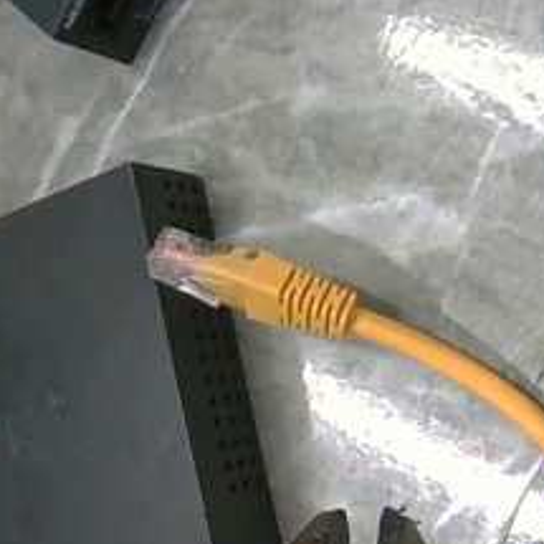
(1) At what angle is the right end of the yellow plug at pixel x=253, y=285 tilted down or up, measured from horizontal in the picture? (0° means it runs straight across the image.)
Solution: Down by 19 degrees
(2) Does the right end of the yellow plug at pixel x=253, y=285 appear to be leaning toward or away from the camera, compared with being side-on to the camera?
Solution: Toward the camera
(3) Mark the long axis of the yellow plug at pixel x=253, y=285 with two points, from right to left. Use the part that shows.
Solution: x=353, y=319 and x=150, y=250
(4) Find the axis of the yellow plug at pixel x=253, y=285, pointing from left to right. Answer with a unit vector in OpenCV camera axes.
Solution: [0.92, 0.30, -0.25]
